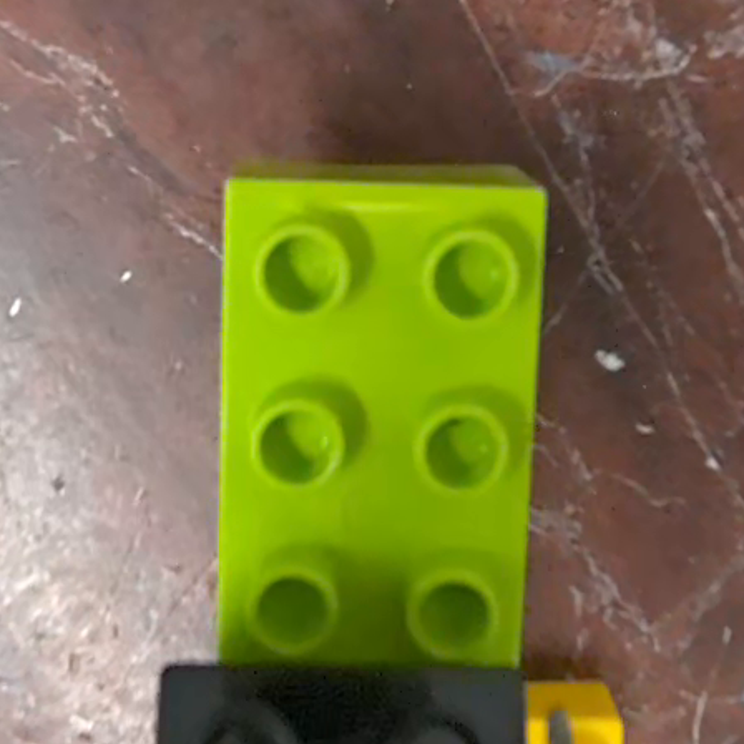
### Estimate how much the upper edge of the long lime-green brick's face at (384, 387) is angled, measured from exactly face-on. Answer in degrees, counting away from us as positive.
-15

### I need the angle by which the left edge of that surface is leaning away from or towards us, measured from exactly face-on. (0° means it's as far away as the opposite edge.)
towards us by 3°

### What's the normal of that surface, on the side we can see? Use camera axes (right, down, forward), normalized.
[0.03, 0.25, -0.97]

